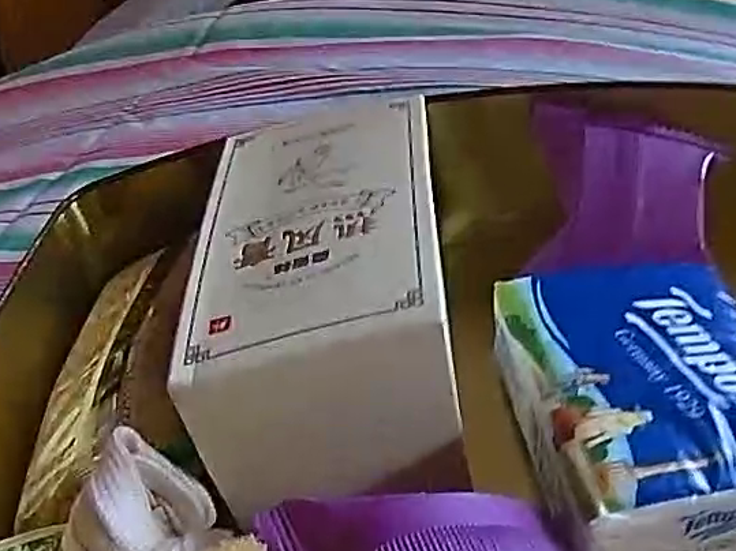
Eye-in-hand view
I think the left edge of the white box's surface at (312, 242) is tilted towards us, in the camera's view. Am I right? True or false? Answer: False
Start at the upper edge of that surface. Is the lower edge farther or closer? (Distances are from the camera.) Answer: Closer
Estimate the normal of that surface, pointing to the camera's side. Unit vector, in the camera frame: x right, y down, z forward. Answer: x=-0.21, y=-0.78, z=-0.59
